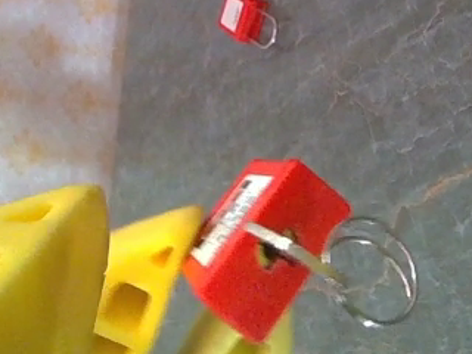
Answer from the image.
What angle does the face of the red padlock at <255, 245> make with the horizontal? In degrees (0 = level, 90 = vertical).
73 degrees

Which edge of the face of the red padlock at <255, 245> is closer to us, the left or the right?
left

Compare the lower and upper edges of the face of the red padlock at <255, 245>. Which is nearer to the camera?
upper

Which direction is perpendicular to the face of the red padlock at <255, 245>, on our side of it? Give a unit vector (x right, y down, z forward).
x=0.24, y=0.10, z=-0.97

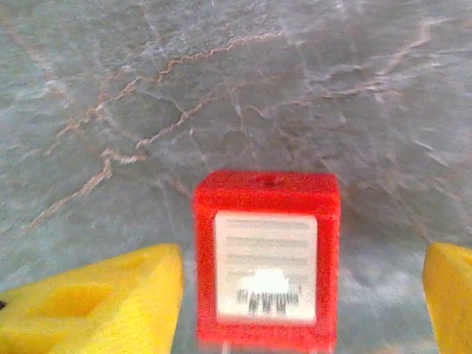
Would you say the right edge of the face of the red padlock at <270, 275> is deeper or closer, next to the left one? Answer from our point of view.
closer

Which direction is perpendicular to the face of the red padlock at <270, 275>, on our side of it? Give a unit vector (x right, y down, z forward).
x=-0.24, y=0.26, z=-0.93

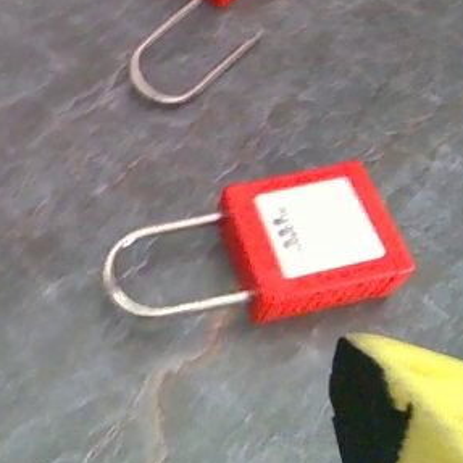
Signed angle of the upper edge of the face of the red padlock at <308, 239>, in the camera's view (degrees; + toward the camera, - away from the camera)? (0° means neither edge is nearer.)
-27

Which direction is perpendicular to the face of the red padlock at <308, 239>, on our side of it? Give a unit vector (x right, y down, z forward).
x=0.16, y=-0.45, z=-0.88

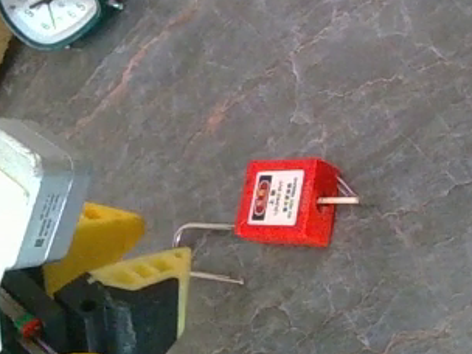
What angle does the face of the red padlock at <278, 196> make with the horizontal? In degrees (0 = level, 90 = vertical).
1 degree

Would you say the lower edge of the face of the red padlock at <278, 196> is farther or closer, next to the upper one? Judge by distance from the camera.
closer

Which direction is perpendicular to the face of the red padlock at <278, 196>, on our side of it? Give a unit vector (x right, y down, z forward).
x=-0.66, y=-0.31, z=-0.69

